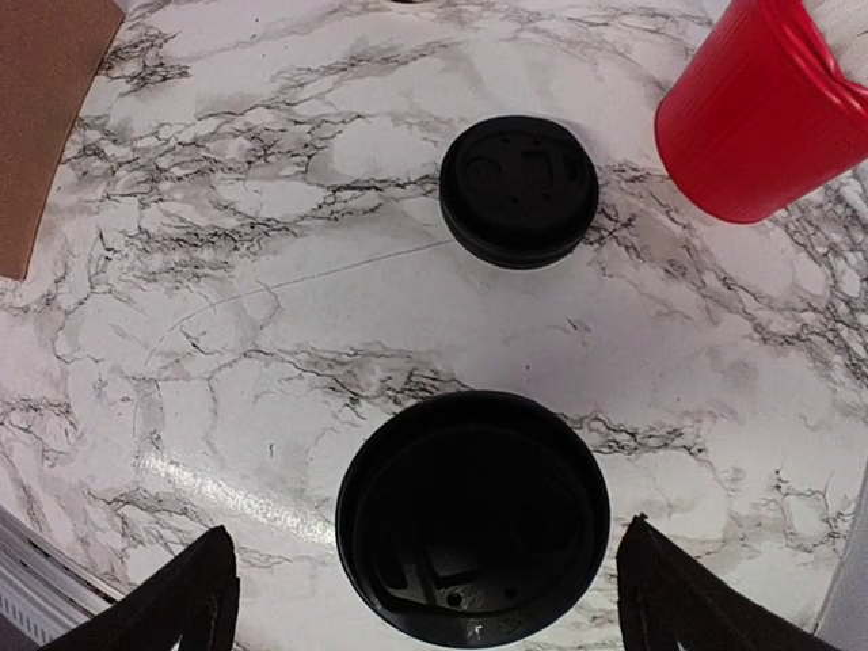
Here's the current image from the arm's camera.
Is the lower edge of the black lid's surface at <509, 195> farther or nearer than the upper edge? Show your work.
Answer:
Normal (right, down, forward): x=-0.08, y=-0.20, z=-0.98
Result: Nearer
